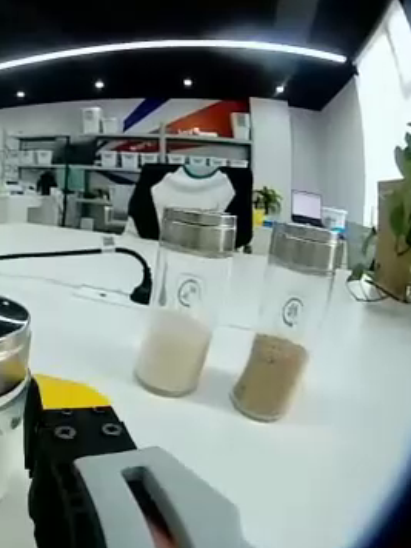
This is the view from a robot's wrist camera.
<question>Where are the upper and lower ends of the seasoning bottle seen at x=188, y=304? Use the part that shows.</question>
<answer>x=201, y=210 and x=162, y=394</answer>
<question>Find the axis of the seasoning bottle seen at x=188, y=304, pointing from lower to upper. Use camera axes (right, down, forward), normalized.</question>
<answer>x=0.16, y=-0.97, z=-0.19</answer>
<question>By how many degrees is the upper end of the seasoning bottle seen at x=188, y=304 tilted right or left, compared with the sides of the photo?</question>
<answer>12 degrees right</answer>
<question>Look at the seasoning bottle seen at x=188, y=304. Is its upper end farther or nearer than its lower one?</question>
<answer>nearer</answer>
